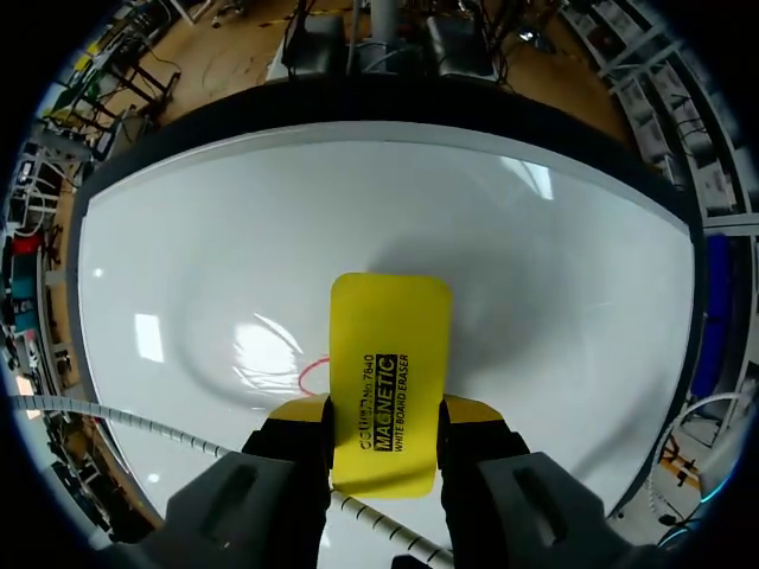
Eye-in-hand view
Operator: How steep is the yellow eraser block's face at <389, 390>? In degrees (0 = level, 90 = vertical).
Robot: 7 deg
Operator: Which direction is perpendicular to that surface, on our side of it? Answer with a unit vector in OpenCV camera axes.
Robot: (-0.03, -0.09, -1.00)
